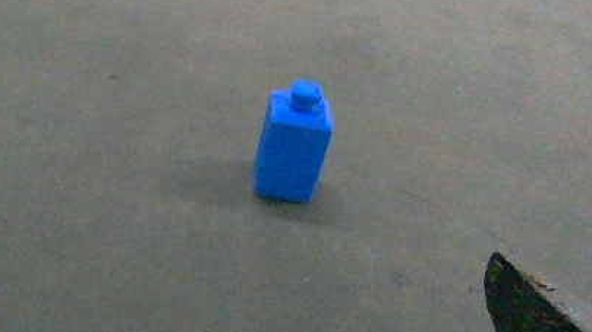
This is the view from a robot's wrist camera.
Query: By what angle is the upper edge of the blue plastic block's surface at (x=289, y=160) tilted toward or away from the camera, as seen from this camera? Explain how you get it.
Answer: Normal (right, down, forward): [0.02, 0.57, -0.82]
Result: 34 degrees toward.
